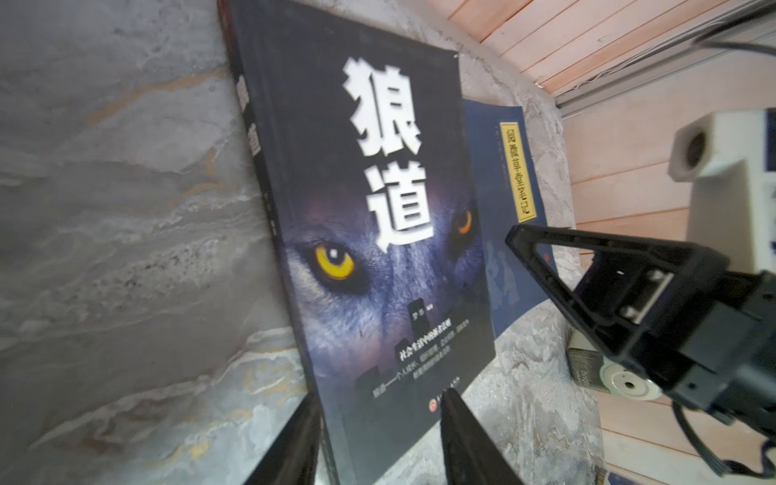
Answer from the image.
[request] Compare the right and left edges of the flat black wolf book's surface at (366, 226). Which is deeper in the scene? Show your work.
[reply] Normal (right, down, forward): (0.65, -0.06, -0.76)
Result: right
